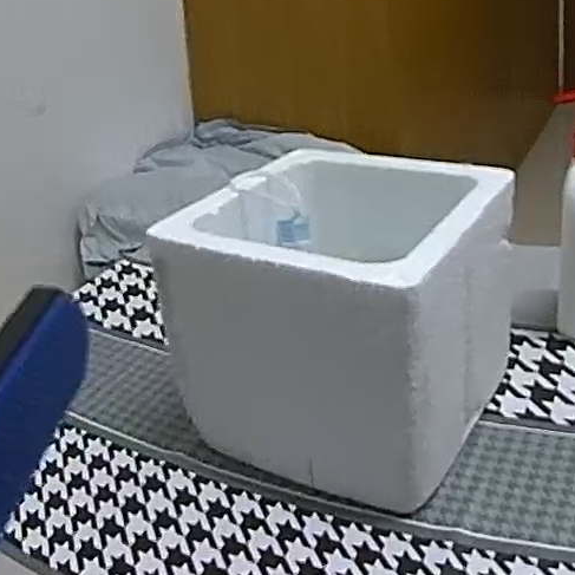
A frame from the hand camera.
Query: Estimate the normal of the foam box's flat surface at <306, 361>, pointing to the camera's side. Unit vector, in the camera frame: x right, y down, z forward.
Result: [-0.53, 0.44, -0.73]
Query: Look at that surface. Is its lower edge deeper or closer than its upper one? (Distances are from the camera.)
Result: Deeper
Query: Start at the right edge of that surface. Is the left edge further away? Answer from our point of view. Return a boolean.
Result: True
